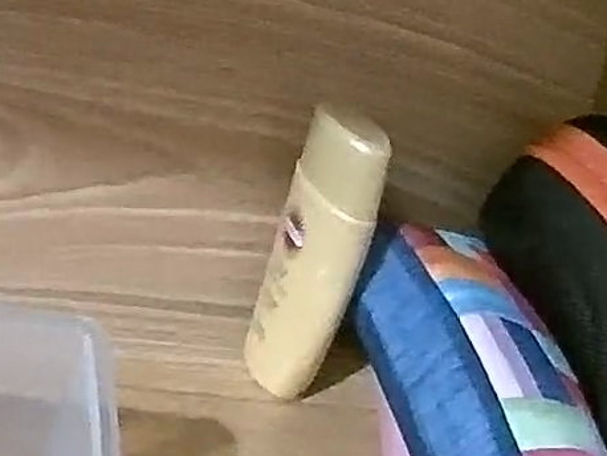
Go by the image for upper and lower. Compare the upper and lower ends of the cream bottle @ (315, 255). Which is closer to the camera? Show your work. Ends: upper (354, 113); lower (265, 394)
Axis, lower to upper (right, down, forward): x=0.30, y=-0.85, z=-0.43
Result: upper
